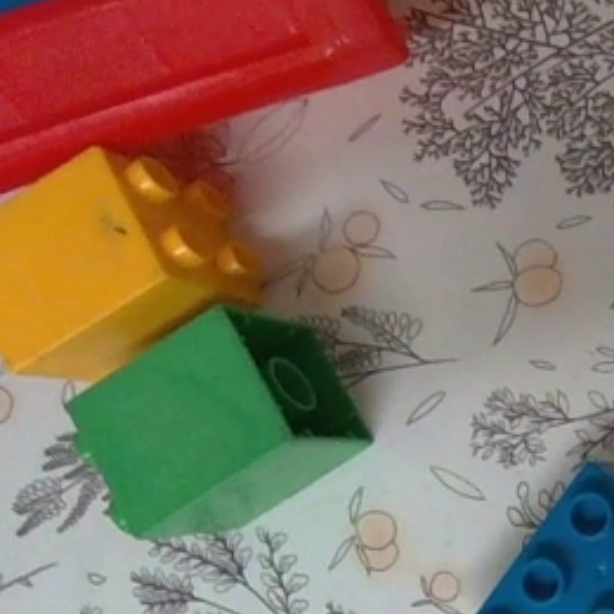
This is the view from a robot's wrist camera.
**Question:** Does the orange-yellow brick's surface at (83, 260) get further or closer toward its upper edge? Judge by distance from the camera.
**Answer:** further

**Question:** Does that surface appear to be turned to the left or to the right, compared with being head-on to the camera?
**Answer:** to the left

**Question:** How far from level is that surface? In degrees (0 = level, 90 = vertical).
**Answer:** 1 degree

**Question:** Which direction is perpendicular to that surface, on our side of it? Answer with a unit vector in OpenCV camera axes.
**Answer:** x=-0.51, y=-0.14, z=-0.85

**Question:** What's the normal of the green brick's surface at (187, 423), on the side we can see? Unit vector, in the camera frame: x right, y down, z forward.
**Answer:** x=-0.52, y=-0.15, z=-0.84

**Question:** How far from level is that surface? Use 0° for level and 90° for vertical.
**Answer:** 0 degrees

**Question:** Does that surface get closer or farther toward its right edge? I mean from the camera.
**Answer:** closer

